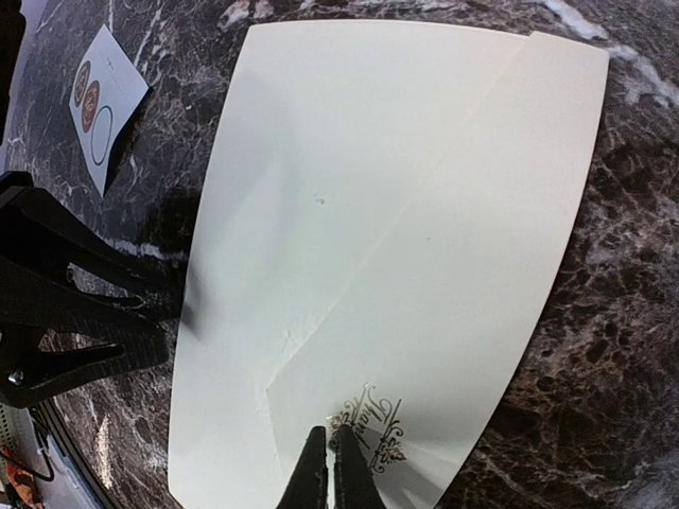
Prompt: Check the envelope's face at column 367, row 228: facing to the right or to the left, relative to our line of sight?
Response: To the left

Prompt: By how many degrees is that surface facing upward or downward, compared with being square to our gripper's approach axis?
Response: 23 degrees upward

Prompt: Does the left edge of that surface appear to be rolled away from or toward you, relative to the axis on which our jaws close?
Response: Away from me

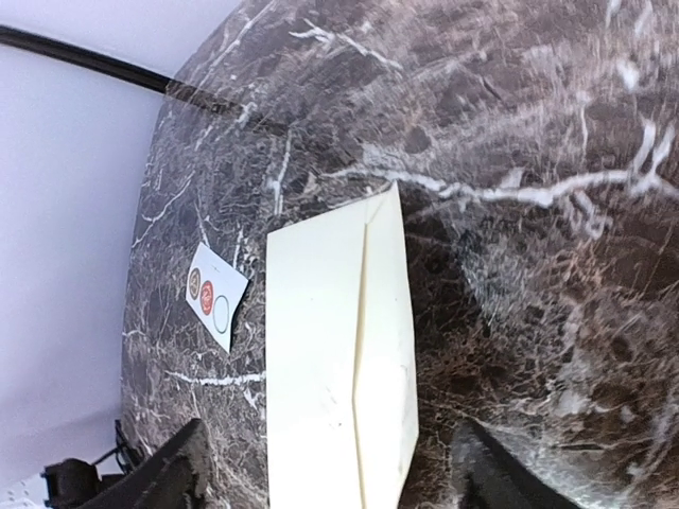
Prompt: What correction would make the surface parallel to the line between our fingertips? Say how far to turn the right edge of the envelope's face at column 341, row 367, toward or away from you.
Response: Turn it 45 degrees away from me

